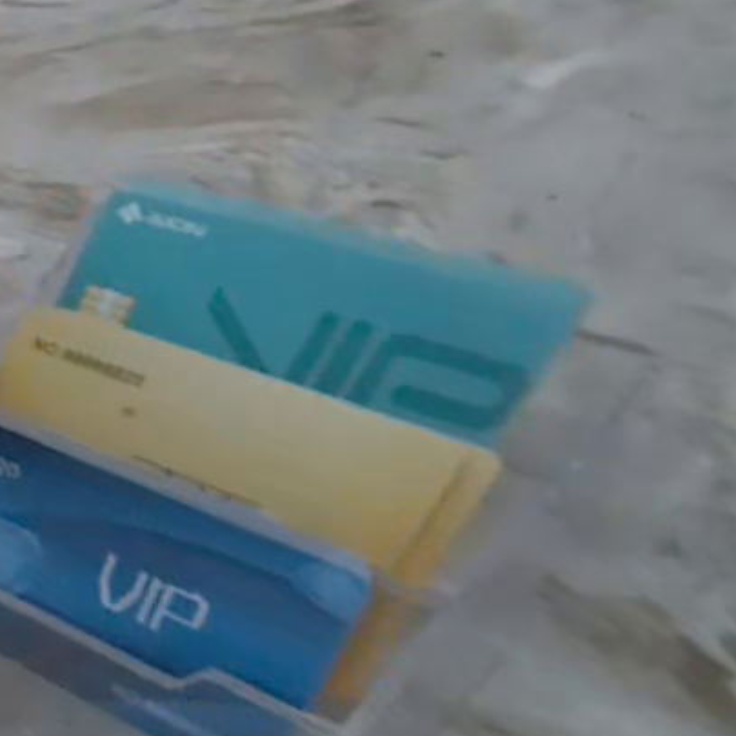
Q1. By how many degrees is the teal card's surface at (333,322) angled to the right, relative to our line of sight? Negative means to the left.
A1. -12

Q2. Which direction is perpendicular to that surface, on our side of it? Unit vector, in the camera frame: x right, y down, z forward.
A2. [-0.18, -0.09, -0.98]

